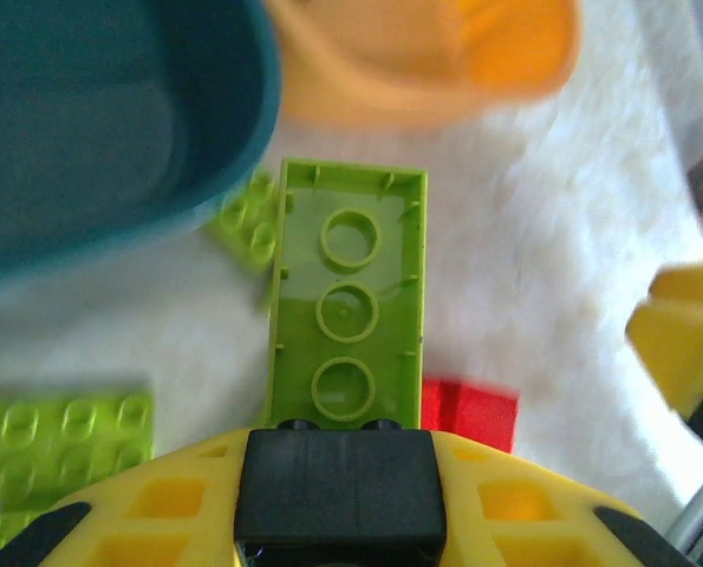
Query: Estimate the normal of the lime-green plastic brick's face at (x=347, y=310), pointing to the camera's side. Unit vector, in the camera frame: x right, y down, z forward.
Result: x=0.15, y=-0.15, z=-0.98
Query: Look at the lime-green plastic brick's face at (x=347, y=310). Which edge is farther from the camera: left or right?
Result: The right edge
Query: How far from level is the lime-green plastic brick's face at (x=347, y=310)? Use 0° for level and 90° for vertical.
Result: 22°
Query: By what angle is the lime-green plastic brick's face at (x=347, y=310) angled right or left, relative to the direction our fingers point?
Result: 9° right
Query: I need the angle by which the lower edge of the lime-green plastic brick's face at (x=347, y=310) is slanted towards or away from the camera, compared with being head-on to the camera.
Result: 5° towards the camera
